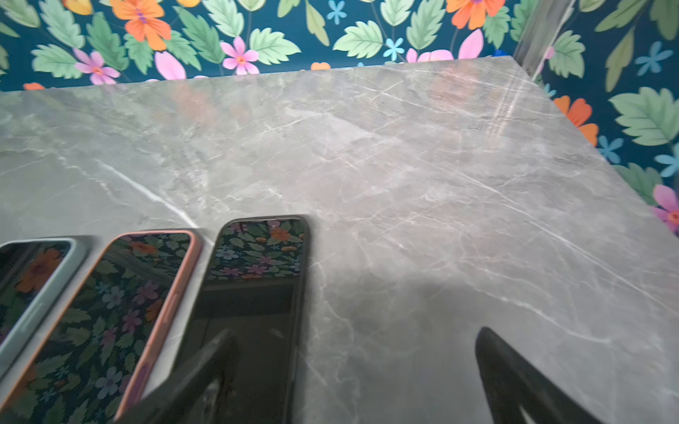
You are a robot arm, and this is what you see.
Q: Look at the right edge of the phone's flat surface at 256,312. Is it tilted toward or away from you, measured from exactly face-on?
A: Toward me
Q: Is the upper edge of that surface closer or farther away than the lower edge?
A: Farther away
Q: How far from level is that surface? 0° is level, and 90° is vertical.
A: 2 deg
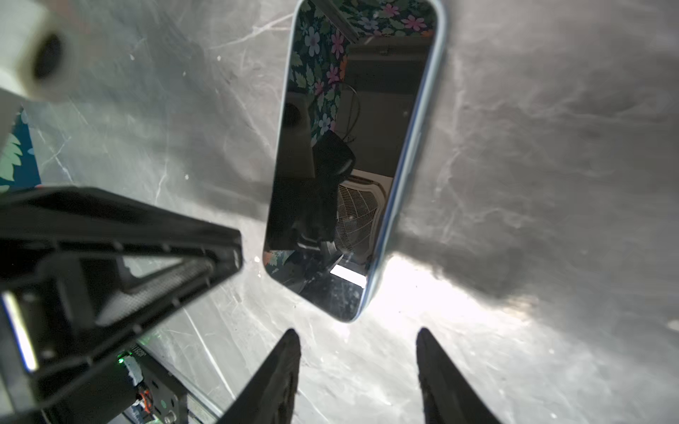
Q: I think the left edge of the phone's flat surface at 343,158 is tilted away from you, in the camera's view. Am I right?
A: Yep
